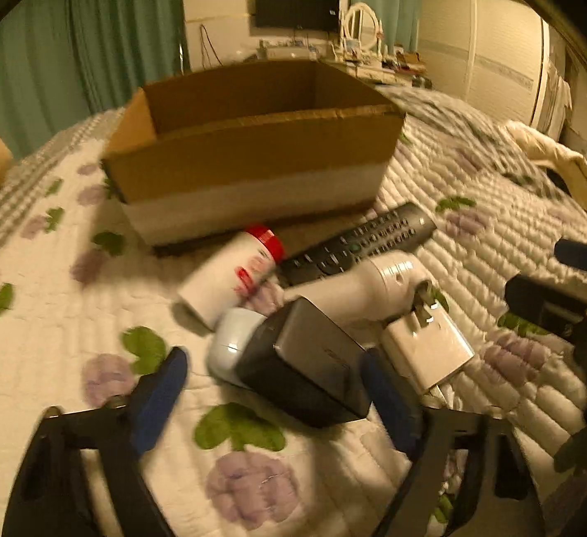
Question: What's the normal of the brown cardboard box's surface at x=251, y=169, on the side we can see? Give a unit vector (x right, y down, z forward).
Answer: [0.32, 0.79, -0.52]

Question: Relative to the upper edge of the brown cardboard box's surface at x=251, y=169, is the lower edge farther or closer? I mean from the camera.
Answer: farther

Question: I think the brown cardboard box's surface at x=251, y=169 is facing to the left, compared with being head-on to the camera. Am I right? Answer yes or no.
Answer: no

